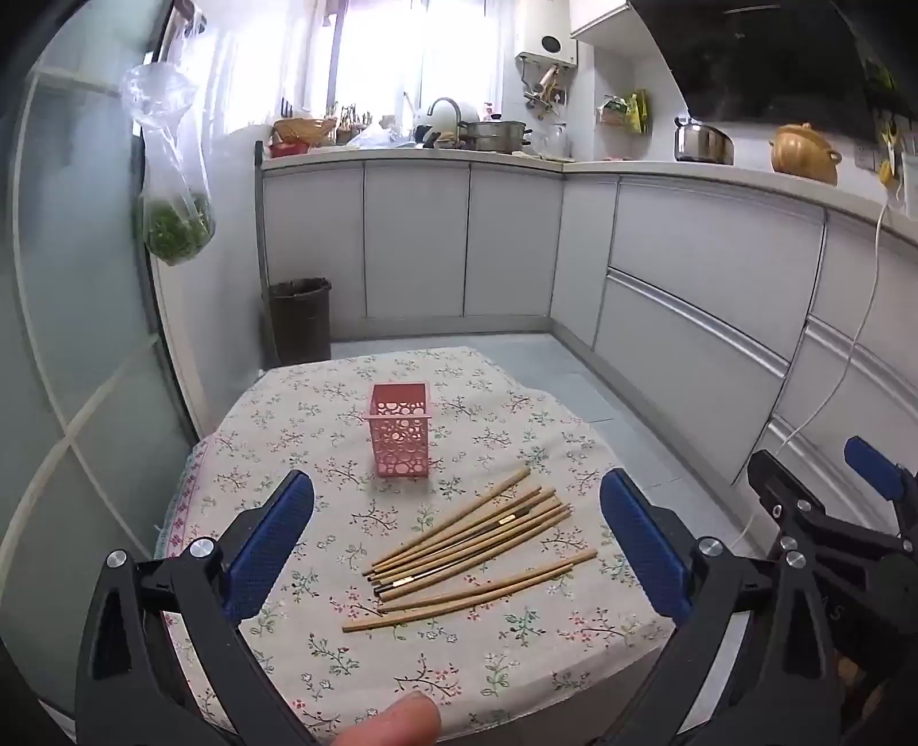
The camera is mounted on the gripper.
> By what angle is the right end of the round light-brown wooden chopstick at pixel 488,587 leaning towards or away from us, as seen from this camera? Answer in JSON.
{"direction": "away", "degrees": 14}
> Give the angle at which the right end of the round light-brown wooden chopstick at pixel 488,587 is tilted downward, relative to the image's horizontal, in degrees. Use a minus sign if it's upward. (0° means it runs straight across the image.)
-15
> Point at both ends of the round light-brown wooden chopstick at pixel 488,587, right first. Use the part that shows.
596,550 and 377,610
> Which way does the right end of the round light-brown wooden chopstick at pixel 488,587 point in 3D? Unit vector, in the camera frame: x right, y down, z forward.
(0.96, -0.12, 0.25)
